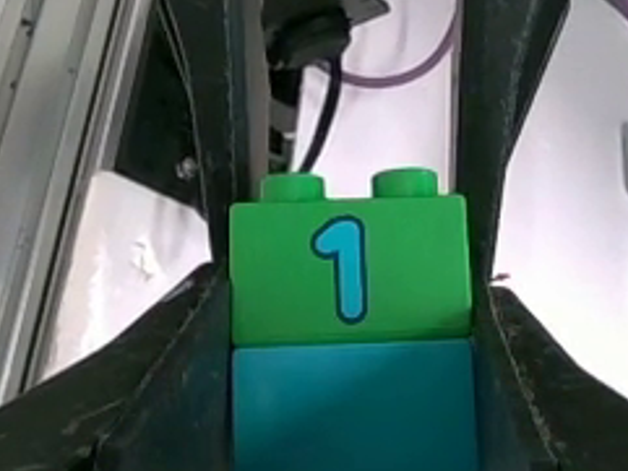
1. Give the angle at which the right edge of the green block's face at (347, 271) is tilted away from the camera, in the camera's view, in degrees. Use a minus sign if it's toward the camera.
-1
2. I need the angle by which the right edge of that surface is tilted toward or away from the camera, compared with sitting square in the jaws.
away from the camera by 2 deg
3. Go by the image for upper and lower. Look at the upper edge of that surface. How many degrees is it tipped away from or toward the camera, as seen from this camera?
away from the camera by 7 deg
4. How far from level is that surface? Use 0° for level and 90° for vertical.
44 deg
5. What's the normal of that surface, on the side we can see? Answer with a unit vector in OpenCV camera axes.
x=-0.05, y=-0.15, z=-0.99
